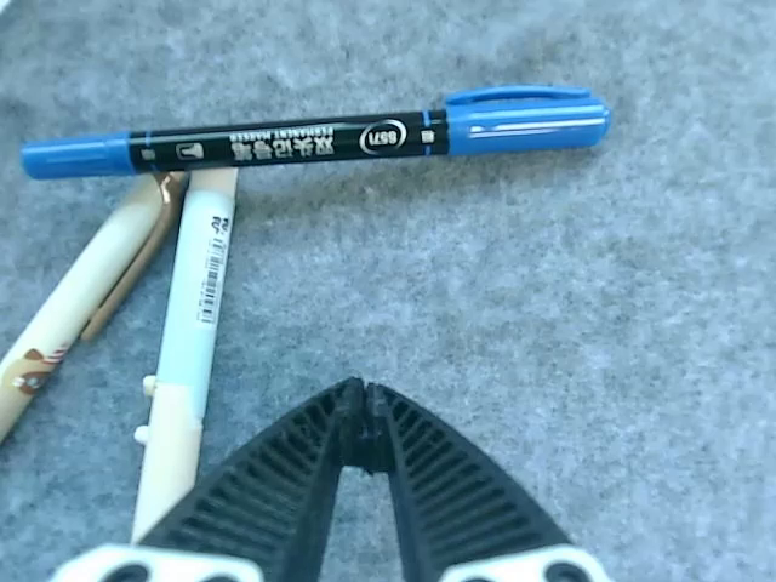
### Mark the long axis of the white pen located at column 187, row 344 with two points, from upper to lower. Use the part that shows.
column 218, row 165 and column 153, row 541

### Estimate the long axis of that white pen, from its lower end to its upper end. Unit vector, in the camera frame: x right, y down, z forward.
x=0.12, y=-0.98, z=0.14

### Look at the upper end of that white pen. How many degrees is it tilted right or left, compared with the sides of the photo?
10 deg right

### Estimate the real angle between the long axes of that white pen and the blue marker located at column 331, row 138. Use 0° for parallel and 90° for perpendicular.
77 deg

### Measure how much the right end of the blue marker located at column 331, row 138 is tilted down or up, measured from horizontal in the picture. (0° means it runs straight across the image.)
5 deg up

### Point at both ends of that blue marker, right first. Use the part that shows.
column 609, row 113 and column 24, row 165

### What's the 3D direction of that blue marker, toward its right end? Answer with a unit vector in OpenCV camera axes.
x=0.99, y=-0.10, z=0.02

